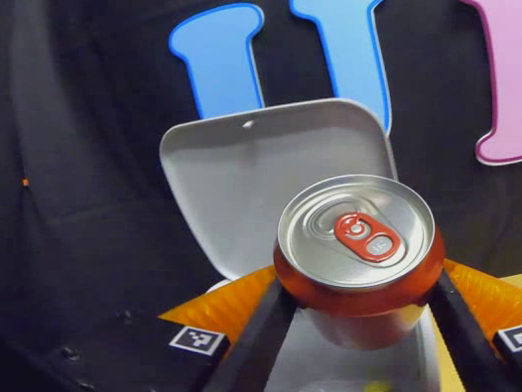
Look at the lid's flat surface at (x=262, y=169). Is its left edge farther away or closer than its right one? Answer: Farther away
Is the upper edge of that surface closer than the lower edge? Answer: Yes
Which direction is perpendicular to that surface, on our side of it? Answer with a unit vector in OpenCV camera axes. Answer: (-0.32, 0.51, -0.80)
